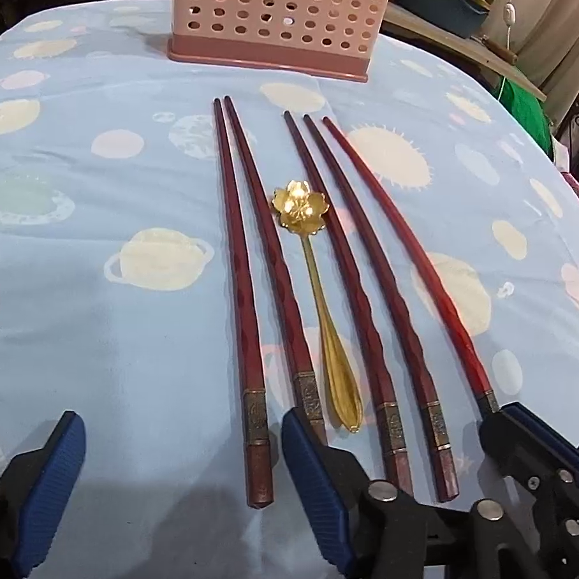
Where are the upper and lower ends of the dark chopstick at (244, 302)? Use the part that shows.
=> (215, 98) and (260, 508)
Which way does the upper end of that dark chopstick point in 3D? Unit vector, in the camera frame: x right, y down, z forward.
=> (-0.16, -0.82, 0.55)
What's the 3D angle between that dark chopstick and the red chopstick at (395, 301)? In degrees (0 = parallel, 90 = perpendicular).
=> 4°
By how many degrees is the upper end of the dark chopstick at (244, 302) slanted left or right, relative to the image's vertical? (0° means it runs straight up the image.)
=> left by 6°
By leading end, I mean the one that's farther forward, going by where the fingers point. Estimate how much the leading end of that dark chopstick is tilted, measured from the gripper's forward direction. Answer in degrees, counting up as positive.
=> 43
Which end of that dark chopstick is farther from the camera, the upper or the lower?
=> the upper end
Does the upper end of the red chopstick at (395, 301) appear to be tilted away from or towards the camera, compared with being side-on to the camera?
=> away from the camera
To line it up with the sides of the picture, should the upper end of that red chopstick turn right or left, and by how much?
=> turn it right by 21°
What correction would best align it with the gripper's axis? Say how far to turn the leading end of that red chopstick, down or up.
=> turn it down by 43°
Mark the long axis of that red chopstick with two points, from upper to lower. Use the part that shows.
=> (305, 115) and (449, 500)
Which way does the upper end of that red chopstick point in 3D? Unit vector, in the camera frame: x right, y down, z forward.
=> (-0.22, -0.82, 0.53)
